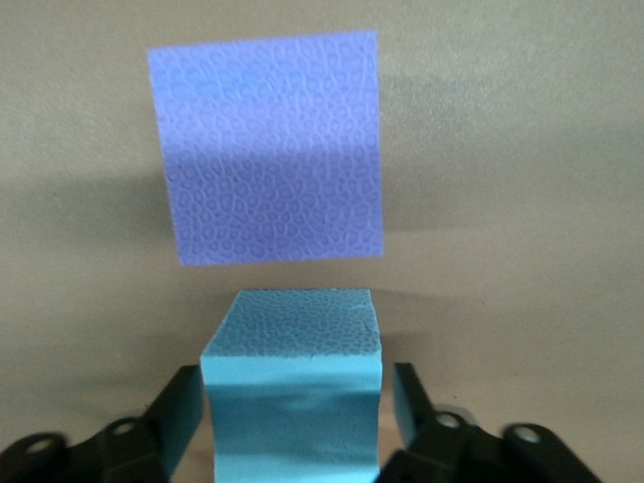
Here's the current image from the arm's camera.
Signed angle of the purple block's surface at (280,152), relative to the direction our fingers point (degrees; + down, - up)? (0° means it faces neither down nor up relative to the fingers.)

7

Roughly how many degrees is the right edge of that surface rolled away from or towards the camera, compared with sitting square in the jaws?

towards by 3 degrees

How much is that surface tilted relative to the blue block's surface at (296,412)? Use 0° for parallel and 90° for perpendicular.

2 degrees

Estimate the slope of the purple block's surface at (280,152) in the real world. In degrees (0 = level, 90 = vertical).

0 degrees

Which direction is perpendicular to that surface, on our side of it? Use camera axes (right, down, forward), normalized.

[-0.04, 0.24, -0.97]

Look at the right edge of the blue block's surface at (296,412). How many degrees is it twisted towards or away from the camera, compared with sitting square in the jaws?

towards by 1 degree

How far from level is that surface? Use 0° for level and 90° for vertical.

1 degree

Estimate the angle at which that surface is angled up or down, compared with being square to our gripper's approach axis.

down by 6 degrees

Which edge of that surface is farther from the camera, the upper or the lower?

lower

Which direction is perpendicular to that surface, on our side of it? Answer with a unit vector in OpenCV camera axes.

[-0.02, 0.22, -0.97]

